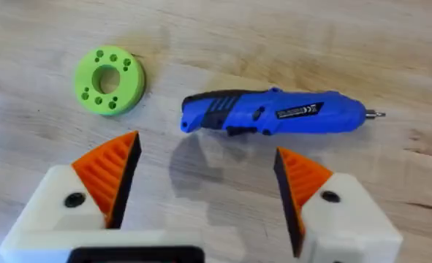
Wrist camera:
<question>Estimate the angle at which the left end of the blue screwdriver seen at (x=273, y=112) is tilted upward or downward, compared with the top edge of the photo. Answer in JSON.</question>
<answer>{"direction": "up", "degrees": 1}</answer>
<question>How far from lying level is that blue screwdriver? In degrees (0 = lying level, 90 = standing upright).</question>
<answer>3 degrees</answer>
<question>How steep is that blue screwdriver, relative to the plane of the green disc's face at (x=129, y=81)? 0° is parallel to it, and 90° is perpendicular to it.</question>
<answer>3 degrees</answer>
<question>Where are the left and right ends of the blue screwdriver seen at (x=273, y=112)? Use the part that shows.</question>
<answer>(x=180, y=111) and (x=385, y=114)</answer>
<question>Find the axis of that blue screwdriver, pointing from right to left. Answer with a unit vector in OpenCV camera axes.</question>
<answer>(-0.99, -0.03, 0.11)</answer>
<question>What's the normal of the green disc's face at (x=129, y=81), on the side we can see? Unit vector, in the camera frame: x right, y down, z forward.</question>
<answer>(-0.06, -0.05, -1.00)</answer>
